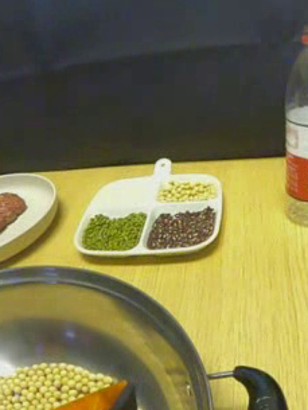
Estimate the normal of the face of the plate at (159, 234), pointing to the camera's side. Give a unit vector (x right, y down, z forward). (-0.19, -0.82, -0.54)
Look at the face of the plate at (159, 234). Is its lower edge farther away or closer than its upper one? Closer
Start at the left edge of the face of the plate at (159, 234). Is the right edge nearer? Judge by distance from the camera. Yes
